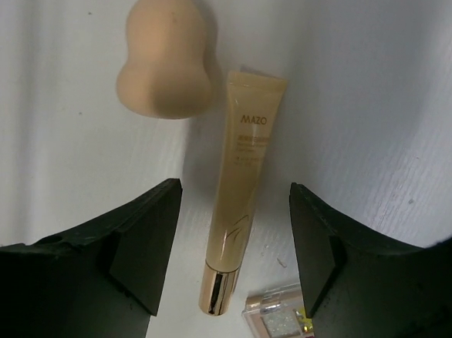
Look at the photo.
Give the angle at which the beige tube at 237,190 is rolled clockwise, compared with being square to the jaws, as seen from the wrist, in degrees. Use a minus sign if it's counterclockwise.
12
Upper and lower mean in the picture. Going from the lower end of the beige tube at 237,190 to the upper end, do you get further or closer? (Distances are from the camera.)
closer
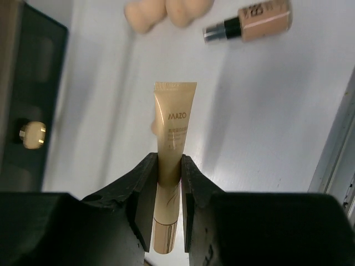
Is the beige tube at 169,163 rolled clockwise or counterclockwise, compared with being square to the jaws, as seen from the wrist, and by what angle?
5° clockwise
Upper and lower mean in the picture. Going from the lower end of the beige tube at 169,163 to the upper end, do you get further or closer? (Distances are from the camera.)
closer
